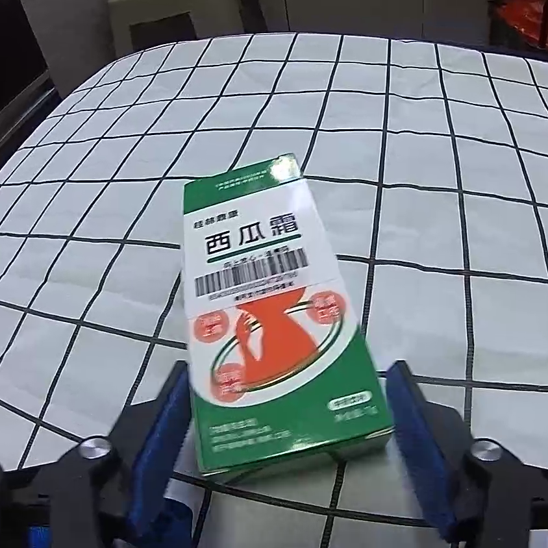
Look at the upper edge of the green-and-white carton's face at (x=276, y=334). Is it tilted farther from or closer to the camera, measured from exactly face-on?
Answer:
Farther
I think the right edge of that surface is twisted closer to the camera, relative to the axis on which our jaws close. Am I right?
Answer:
Yes
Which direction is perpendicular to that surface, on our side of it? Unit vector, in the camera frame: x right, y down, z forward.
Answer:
x=-0.17, y=-0.60, z=-0.78
